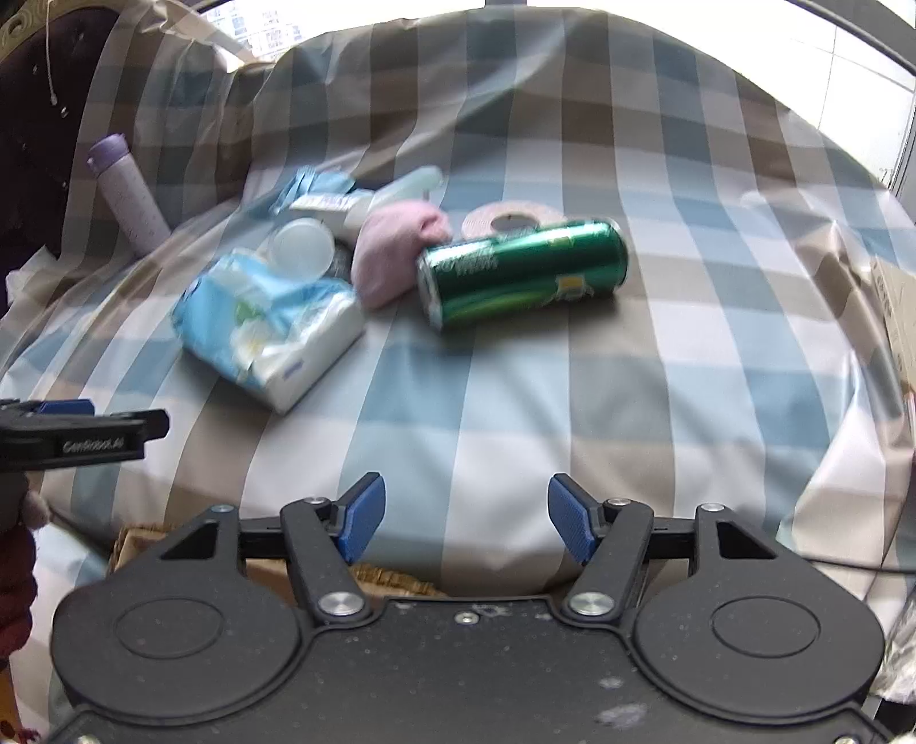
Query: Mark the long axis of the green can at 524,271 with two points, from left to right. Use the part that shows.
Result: 421,297 and 627,249
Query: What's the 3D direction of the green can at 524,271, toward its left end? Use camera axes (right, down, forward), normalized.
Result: x=-0.96, y=0.27, z=-0.11
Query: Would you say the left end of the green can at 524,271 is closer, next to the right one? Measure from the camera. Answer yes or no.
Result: Yes.
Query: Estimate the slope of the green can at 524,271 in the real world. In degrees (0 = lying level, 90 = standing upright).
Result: 1°.
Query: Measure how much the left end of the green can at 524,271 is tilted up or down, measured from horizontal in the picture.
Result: 13° down.
